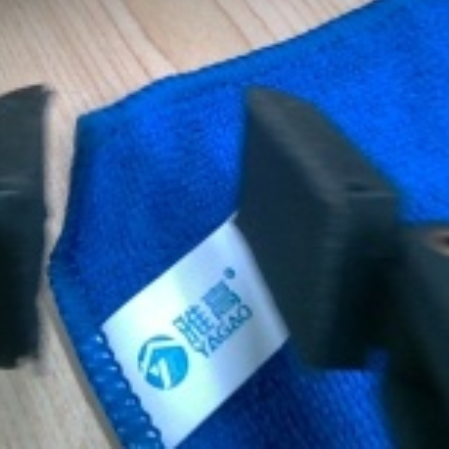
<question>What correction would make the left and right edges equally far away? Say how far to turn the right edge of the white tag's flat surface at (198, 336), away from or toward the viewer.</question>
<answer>Turn it 2° toward the viewer</answer>
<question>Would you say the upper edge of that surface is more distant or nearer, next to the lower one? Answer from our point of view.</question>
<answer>More distant</answer>
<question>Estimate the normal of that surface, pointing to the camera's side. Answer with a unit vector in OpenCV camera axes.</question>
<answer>[0.07, -0.34, -0.94]</answer>
